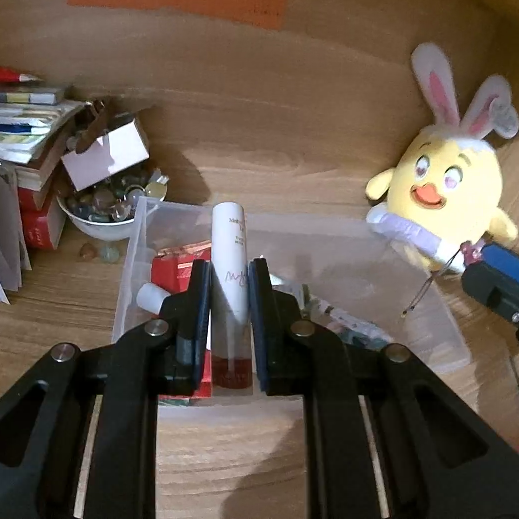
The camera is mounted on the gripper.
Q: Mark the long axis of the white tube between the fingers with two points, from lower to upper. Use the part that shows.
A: (x=232, y=389) and (x=227, y=202)
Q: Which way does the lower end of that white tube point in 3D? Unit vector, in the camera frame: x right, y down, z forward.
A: x=0.07, y=0.91, z=-0.42
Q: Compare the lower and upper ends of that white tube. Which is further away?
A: the upper end
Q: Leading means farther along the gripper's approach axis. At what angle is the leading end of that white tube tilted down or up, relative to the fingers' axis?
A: 37 degrees up
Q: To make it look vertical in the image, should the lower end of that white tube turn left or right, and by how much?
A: turn it 1 degree left
